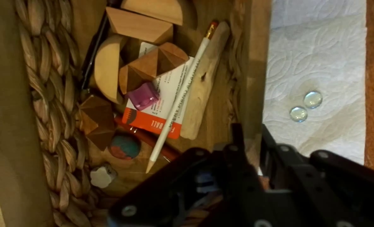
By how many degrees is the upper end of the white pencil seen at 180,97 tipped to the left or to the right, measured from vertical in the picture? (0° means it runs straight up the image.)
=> 24° to the right.
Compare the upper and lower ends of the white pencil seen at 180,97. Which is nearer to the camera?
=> The upper end.
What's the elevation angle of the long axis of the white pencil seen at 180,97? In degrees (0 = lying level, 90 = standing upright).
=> 7°.
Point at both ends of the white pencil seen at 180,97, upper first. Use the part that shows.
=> 214,21 and 146,173
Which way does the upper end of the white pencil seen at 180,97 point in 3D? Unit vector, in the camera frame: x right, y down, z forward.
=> [0.40, -0.88, -0.26]
